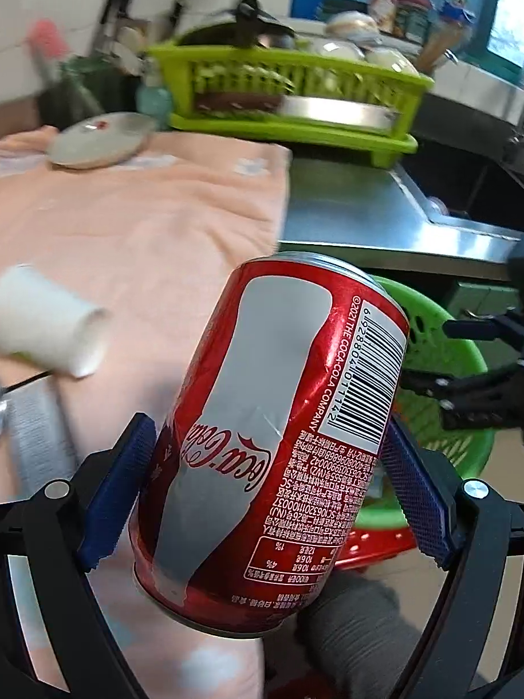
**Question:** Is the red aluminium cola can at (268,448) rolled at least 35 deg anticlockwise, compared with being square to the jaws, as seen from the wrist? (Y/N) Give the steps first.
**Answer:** Ends: upper (337,259); lower (191,628)
Axis, lower to upper (right, down, forward): x=0.37, y=-0.89, z=0.26
Fingers: x=0.00, y=-0.33, z=0.94
Result: N

